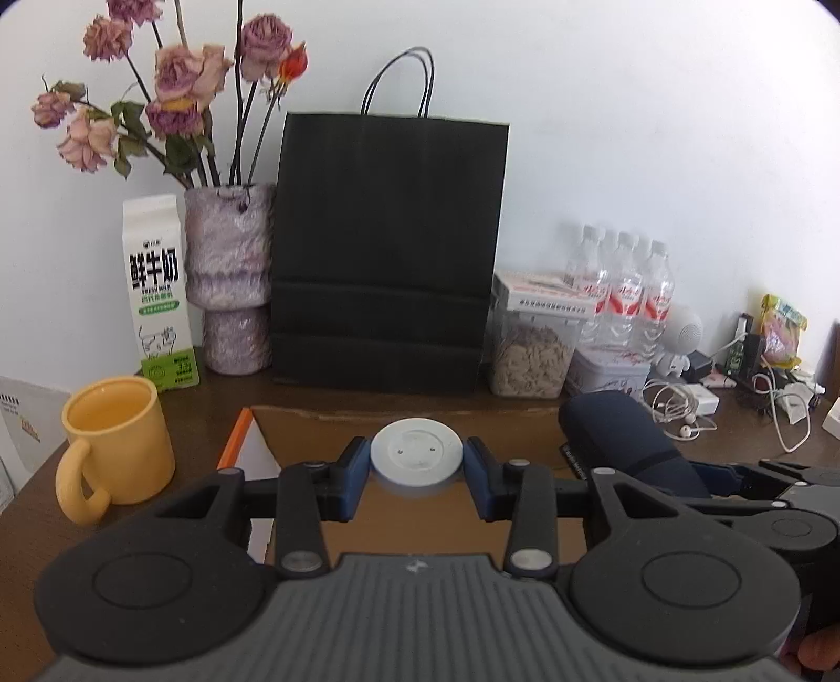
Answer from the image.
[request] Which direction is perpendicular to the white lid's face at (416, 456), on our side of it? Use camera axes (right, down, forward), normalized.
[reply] x=0.01, y=-0.74, z=-0.68
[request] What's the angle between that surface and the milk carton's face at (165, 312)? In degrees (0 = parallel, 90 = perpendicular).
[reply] 76°
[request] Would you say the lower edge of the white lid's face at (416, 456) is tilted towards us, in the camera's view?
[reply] Yes
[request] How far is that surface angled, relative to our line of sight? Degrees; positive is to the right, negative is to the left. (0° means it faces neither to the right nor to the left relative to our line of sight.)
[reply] 0
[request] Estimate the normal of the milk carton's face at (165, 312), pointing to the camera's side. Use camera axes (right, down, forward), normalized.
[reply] x=0.64, y=0.31, z=-0.70
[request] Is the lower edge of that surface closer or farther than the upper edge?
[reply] Farther
